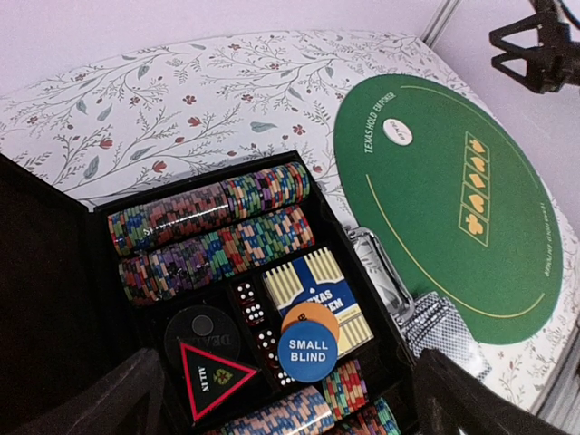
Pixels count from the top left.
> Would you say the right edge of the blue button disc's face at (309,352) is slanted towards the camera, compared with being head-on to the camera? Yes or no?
No
